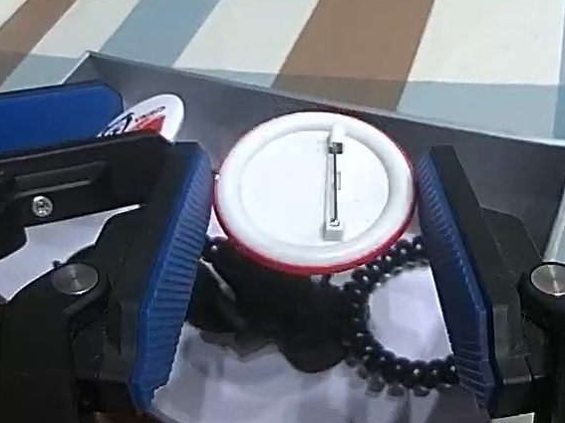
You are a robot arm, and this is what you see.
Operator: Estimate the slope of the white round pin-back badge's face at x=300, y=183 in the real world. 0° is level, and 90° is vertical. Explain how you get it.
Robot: Normal (right, down, forward): [-0.03, -0.50, -0.87]
Up: [-0.31, -0.55, -0.77]
Result: 17 degrees
